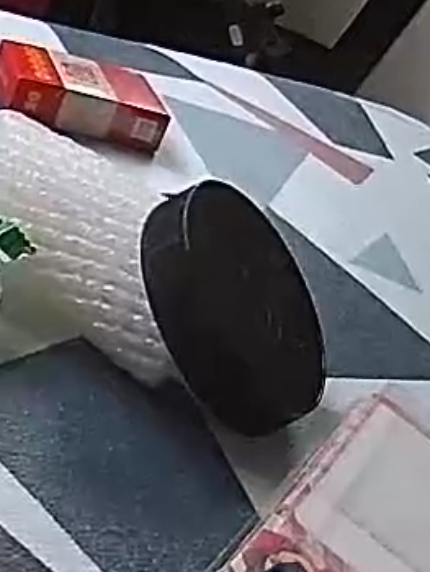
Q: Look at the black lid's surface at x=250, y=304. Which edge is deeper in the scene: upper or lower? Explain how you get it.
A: Normal (right, down, forward): x=0.80, y=-0.40, z=-0.45
Result: Upper.
